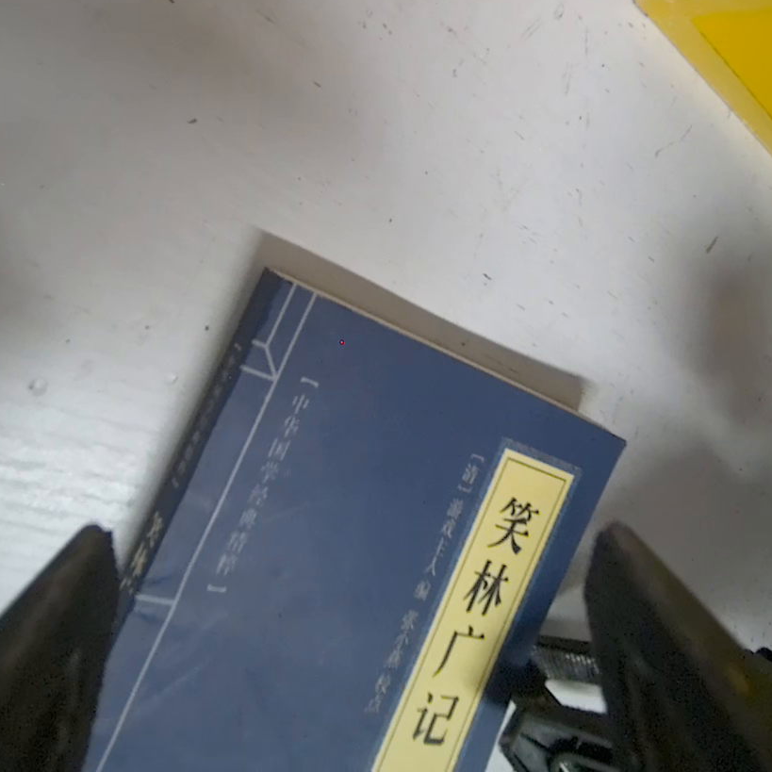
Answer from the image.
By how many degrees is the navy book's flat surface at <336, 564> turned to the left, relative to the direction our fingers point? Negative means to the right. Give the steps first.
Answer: Normal (right, down, forward): x=0.52, y=0.39, z=-0.76
Fingers: x=-0.06, y=-0.67, z=0.74
Result: -28
